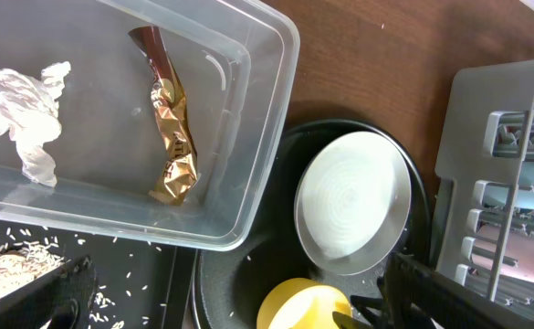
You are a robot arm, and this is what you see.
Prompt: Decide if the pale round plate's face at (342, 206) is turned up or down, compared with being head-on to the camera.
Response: down

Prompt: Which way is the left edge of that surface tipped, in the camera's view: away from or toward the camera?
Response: toward the camera

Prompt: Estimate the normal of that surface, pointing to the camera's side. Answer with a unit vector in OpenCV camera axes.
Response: (0.45, 0.12, -0.88)

